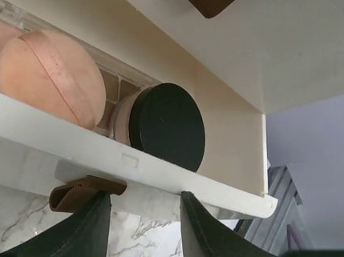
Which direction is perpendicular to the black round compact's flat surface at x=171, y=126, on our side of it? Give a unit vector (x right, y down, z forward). x=0.71, y=-0.17, z=-0.69
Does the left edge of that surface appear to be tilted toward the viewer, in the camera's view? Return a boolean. true
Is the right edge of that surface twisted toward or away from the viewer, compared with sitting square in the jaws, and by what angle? away by 43°
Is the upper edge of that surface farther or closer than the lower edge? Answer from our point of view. farther
